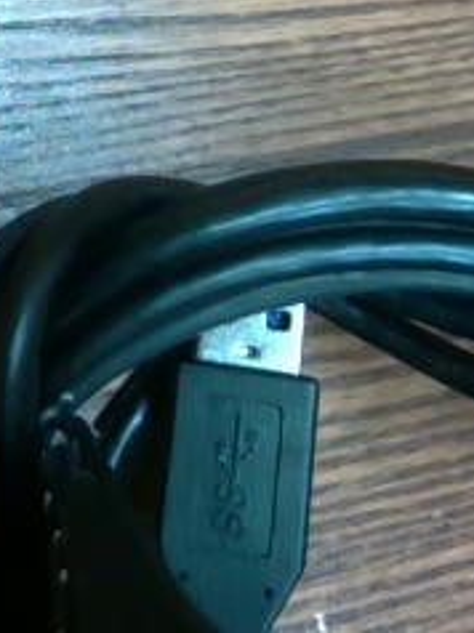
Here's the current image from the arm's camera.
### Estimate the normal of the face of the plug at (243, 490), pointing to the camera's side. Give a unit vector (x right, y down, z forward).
x=0.21, y=0.04, z=-0.98

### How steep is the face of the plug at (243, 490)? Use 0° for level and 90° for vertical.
13 degrees.

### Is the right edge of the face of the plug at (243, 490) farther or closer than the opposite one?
Farther.

